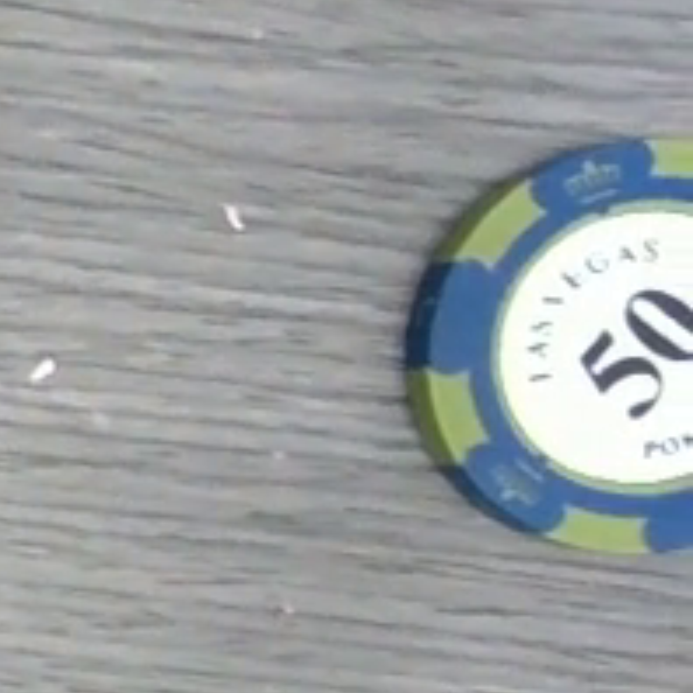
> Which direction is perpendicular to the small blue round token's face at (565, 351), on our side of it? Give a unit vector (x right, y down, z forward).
[0.55, -0.04, -0.83]
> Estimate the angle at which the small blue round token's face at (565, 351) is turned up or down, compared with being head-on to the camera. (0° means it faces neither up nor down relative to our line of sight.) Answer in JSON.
{"direction": "up", "degrees": 2}
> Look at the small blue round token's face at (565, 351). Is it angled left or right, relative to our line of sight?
right
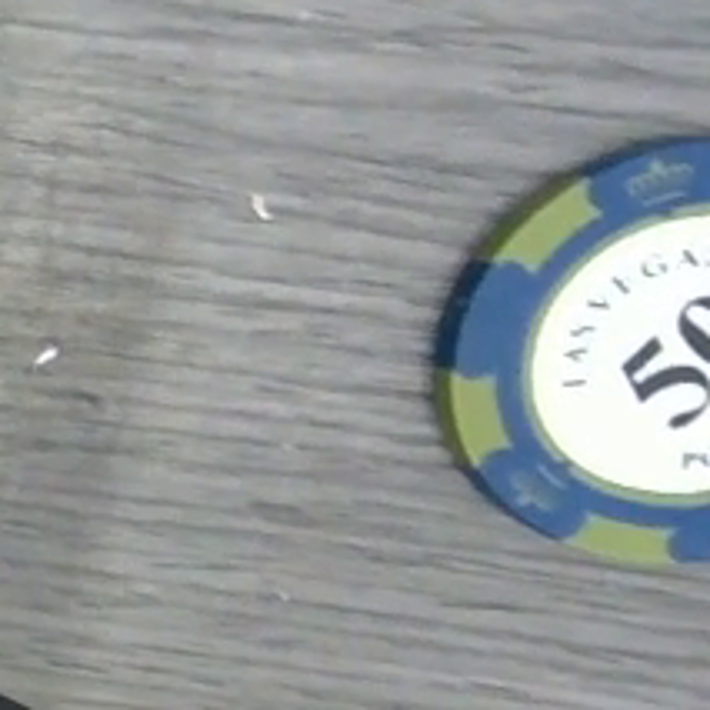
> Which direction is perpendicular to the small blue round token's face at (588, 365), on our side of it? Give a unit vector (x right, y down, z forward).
[0.44, 0.17, -0.88]
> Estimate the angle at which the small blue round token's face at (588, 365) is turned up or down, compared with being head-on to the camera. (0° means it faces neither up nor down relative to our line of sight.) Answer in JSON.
{"direction": "down", "degrees": 12}
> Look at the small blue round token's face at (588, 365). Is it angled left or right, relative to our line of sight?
right
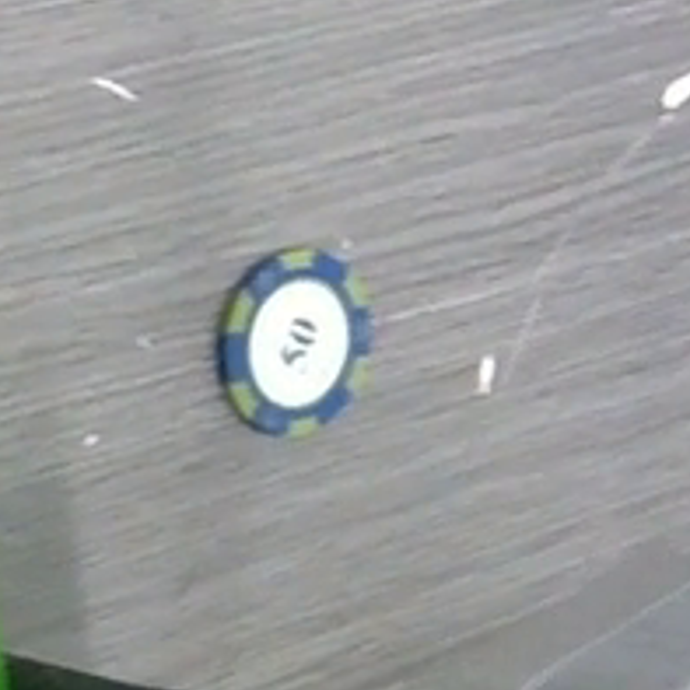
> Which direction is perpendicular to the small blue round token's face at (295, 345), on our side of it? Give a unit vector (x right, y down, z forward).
[0.73, 0.03, -0.68]
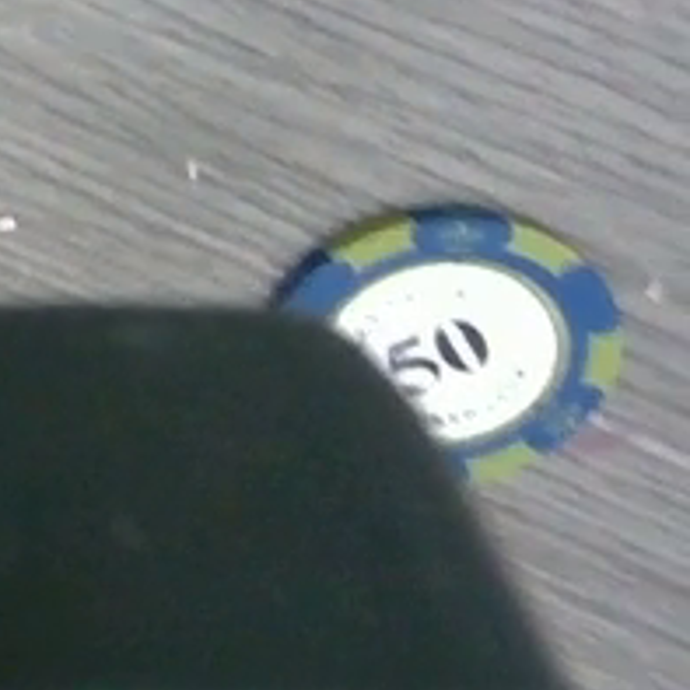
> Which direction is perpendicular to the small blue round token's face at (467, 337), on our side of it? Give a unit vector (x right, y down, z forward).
[0.38, 0.52, -0.76]
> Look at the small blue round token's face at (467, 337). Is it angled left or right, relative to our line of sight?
right
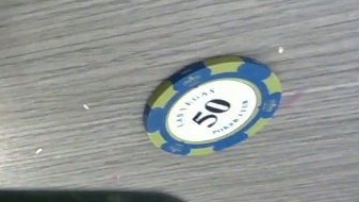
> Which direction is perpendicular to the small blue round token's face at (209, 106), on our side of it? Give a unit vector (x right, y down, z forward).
[0.40, 0.65, -0.65]
